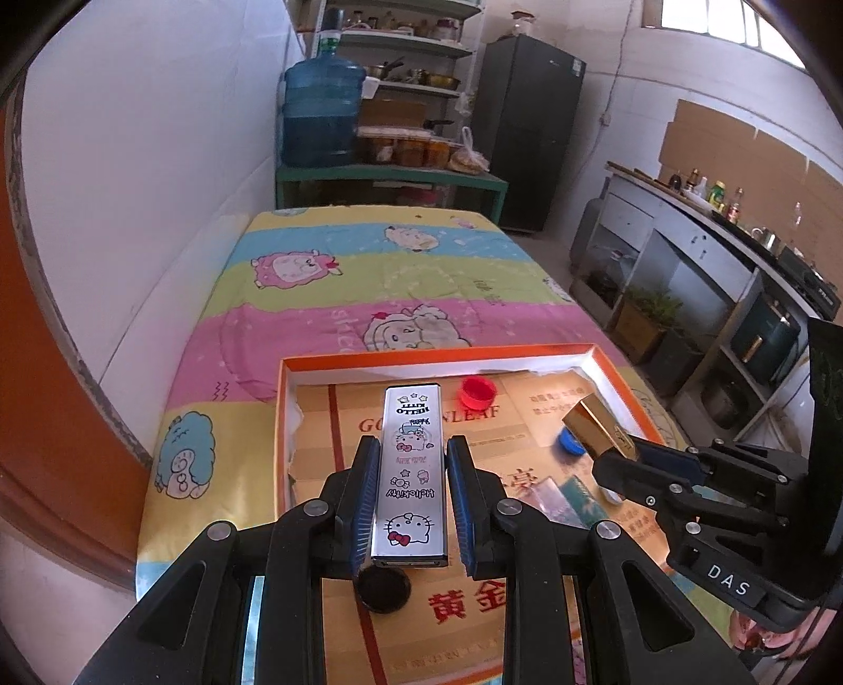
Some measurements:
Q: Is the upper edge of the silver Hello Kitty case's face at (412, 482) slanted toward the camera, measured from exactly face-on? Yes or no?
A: No.
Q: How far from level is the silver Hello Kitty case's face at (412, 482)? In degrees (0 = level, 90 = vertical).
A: 13°.
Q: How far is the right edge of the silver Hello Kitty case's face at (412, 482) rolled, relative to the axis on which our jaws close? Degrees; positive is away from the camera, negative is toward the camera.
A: -6
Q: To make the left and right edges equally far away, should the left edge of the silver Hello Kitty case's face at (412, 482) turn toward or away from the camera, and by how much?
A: Turn it 6° toward the camera.
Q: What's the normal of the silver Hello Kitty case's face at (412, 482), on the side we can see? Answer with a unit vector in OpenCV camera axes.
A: x=-0.08, y=-0.79, z=-0.61
